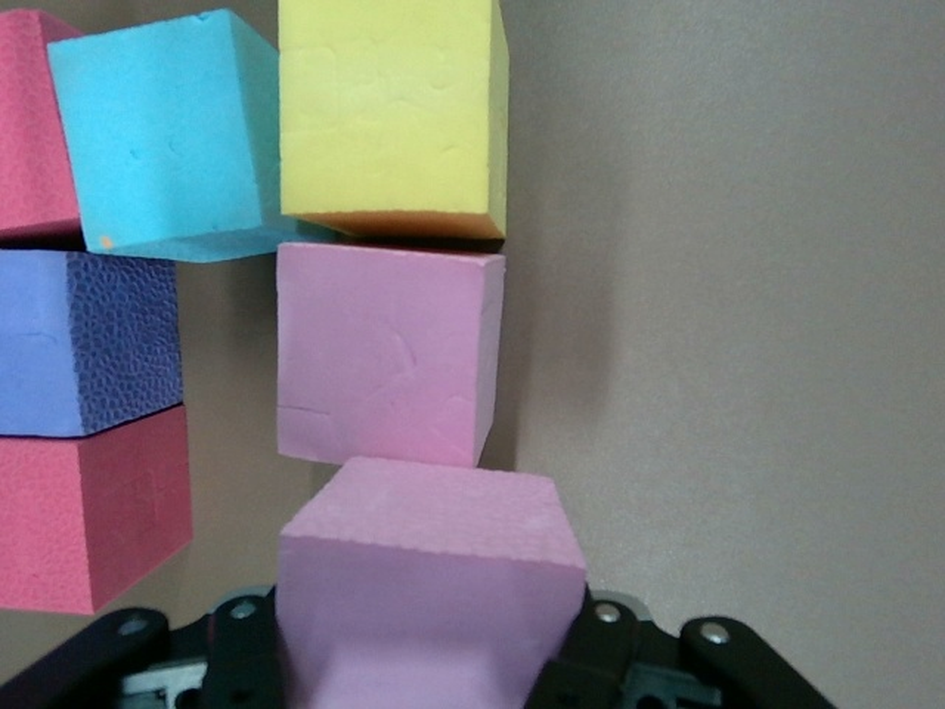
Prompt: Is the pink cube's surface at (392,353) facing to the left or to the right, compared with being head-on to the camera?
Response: to the left

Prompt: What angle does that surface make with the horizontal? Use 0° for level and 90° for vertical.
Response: 1 degree

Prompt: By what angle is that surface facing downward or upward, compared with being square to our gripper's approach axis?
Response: 2 degrees downward

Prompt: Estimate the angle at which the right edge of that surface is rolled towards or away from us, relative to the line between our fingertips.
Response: 7 degrees towards us

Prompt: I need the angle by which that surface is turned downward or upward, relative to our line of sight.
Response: 7 degrees downward

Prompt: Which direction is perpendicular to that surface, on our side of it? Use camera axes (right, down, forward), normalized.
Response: (-0.13, 0.12, -0.98)

